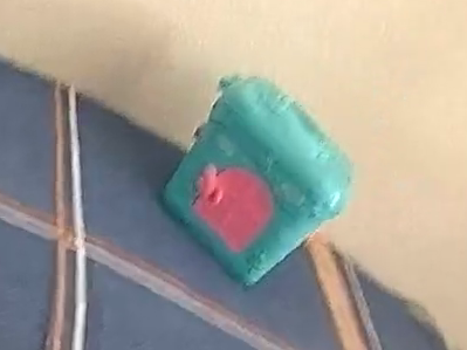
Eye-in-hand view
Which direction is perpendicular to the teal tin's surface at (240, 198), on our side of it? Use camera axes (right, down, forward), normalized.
x=-0.28, y=0.29, z=-0.91
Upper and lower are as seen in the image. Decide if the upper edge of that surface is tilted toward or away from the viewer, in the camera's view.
Toward the viewer.
